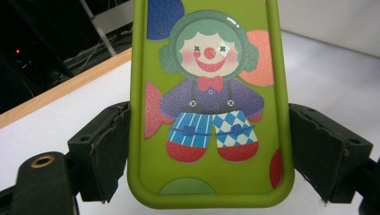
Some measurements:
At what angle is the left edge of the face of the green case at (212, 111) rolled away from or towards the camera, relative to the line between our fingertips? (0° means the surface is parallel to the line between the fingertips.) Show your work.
Normal (right, down, forward): x=0.02, y=-0.16, z=-0.99
Line between the fingertips: x=1.00, y=0.00, z=0.00
Result: 1° towards the camera.
